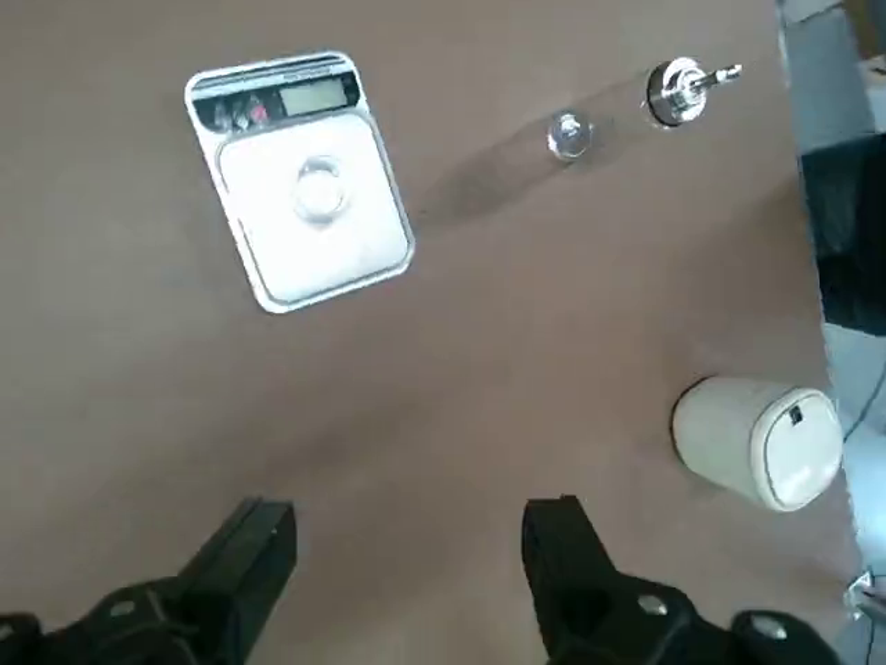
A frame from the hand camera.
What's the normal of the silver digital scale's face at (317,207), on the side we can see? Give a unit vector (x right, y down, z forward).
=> x=0.34, y=0.12, z=-0.93
